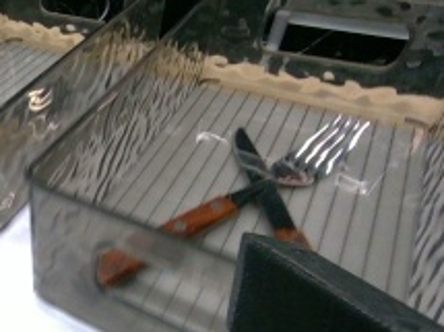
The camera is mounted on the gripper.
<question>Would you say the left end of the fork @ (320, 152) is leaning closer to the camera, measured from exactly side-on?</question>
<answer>Yes.</answer>
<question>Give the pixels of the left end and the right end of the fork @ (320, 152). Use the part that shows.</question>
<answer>(282, 185) and (361, 117)</answer>
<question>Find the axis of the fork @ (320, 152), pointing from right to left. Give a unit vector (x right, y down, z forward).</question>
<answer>[-0.52, 0.43, -0.73]</answer>
